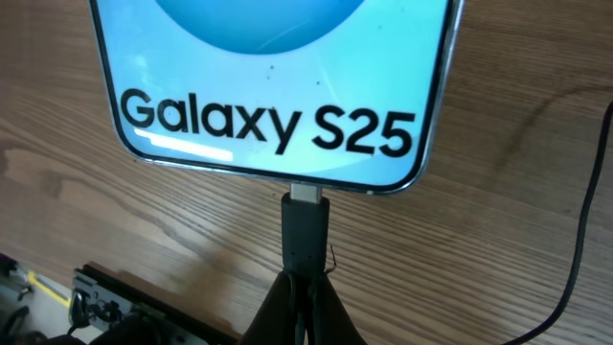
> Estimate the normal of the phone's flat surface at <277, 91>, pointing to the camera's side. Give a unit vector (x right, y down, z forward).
x=-0.21, y=0.38, z=-0.90
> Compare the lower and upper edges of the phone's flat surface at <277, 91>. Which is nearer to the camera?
The upper edge.
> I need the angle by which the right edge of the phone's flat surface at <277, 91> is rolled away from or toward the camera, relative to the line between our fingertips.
12 deg toward the camera.
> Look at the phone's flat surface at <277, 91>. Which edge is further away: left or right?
The left edge.
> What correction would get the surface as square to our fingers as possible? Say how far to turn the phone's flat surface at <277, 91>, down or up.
Turn it 2 deg down.
